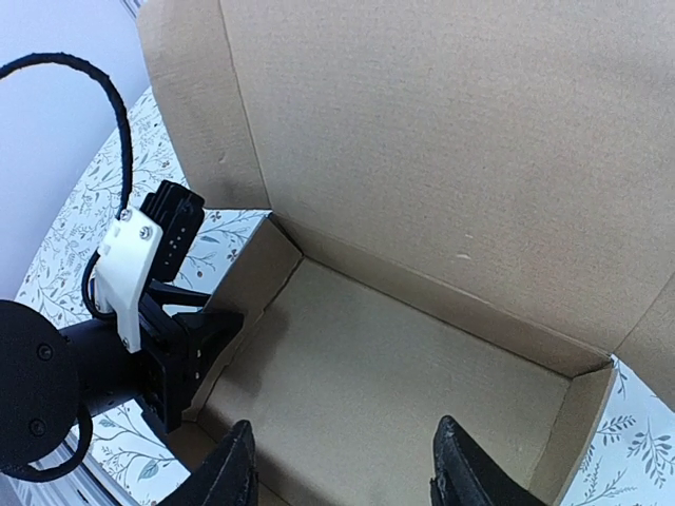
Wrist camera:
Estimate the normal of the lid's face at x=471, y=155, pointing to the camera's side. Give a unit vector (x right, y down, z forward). (-0.59, 0.61, -0.53)
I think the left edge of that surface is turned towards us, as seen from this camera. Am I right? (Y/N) N
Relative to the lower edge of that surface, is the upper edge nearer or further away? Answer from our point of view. Nearer.
